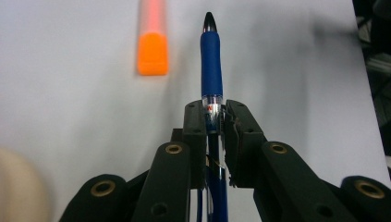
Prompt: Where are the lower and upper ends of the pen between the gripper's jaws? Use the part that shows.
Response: (x=217, y=221) and (x=208, y=12)

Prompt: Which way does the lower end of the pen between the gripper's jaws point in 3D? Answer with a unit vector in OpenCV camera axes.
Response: [0.02, 0.98, -0.21]

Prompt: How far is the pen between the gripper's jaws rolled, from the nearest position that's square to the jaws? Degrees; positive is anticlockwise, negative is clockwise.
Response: 2

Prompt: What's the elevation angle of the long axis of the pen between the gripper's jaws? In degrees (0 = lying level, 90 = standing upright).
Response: 15°

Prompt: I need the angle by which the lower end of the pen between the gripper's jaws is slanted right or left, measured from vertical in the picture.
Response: 2° right

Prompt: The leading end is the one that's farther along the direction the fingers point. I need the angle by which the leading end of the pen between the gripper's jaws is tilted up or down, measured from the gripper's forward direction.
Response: 60° up

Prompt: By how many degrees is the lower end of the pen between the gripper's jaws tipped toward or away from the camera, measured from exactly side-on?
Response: 14° toward

